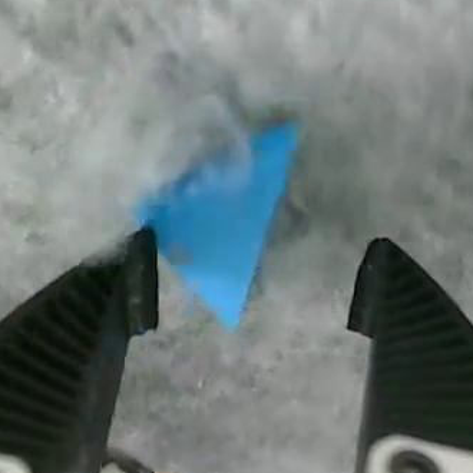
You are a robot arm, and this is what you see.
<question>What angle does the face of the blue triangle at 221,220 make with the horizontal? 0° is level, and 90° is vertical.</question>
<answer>2°</answer>
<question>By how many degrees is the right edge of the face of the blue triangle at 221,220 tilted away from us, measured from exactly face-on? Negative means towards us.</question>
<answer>-7</answer>
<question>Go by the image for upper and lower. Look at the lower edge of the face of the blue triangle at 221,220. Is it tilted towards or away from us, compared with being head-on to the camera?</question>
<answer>away</answer>
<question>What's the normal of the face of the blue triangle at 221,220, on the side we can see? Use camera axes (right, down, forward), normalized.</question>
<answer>[-0.08, 0.64, -0.77]</answer>
